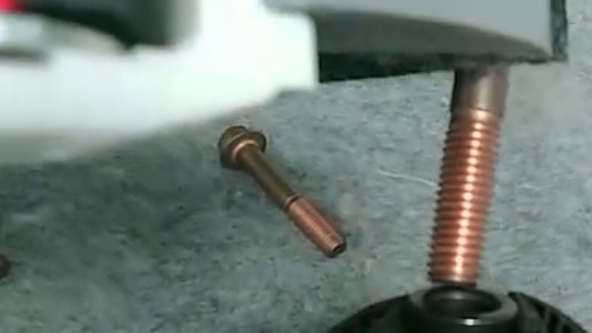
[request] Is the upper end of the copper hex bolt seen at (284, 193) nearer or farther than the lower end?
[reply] Farther.
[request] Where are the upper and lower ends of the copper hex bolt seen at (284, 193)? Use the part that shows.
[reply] (224, 130) and (341, 253)
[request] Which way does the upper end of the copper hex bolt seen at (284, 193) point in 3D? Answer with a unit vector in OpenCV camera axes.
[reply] [-0.54, -0.58, 0.61]
